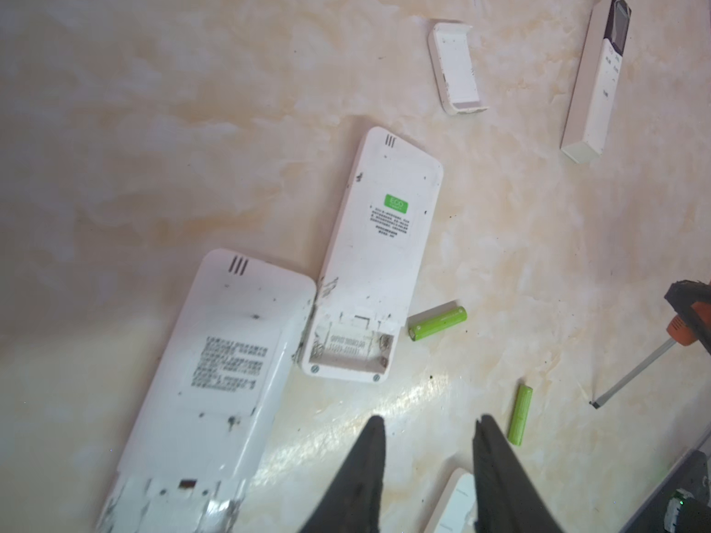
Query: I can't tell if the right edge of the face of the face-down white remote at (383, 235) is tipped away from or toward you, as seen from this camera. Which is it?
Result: Away from me.
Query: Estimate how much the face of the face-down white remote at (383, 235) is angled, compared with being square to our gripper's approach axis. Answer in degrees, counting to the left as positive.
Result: -32
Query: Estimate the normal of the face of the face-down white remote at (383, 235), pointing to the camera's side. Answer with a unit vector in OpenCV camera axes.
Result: [0.27, 0.02, -0.96]
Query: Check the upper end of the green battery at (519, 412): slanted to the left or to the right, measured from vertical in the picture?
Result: To the right.
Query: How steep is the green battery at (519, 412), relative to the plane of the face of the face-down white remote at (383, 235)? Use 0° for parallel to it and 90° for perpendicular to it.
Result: 1 degree.
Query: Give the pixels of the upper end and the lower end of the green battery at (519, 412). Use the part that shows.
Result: (526, 382) and (512, 444)
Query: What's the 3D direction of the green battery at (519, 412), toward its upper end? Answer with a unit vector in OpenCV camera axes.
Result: [0.32, -0.94, 0.08]
